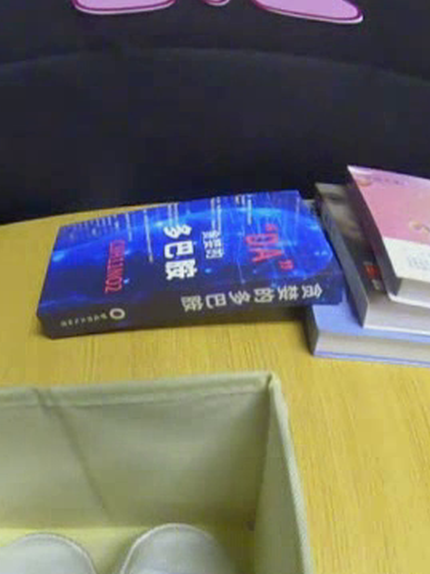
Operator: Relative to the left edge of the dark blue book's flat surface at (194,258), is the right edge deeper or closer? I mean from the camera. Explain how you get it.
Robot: Normal (right, down, forward): [-0.16, -0.77, -0.62]
Result: Closer.
